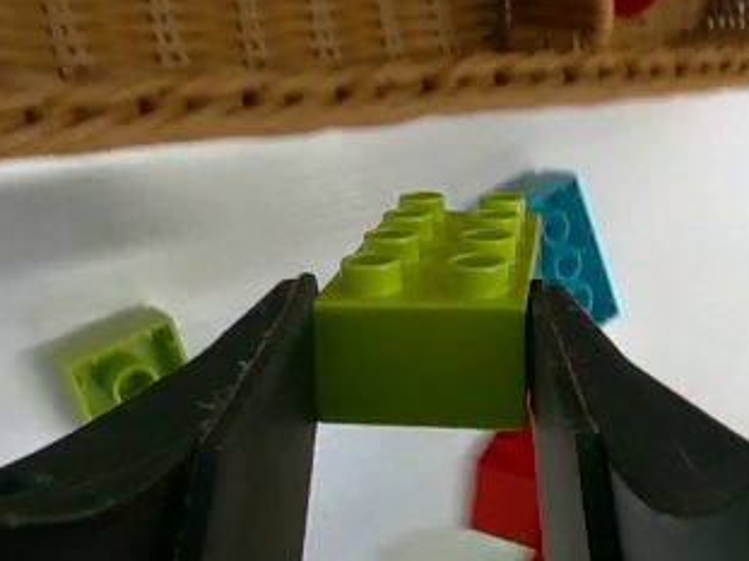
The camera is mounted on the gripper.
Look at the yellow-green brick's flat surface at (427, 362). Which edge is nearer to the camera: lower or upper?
Upper.

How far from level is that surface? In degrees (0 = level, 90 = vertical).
41 degrees.

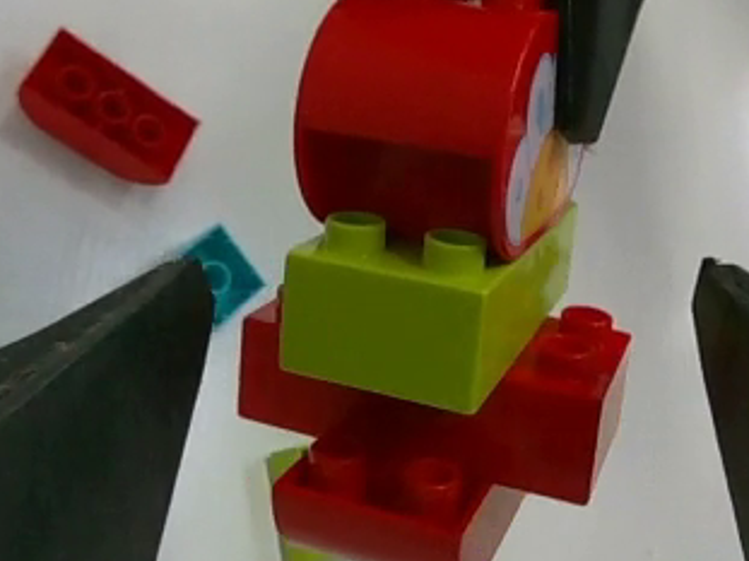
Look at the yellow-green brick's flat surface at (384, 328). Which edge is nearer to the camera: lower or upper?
Upper.

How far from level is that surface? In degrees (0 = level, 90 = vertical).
68 degrees.

